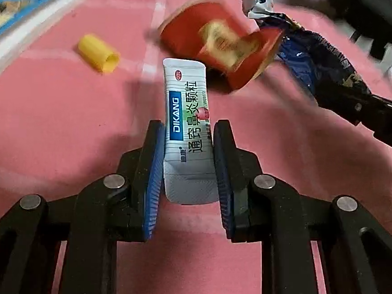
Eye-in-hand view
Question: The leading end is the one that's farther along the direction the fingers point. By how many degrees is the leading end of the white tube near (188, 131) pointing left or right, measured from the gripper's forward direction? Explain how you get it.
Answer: Ends: upper (184, 58); lower (191, 204)
Axis, lower to upper (right, down, forward): (-0.05, -0.91, 0.42)
Fingers: (-0.04, -0.55, 0.83)
Result: Left by 2°

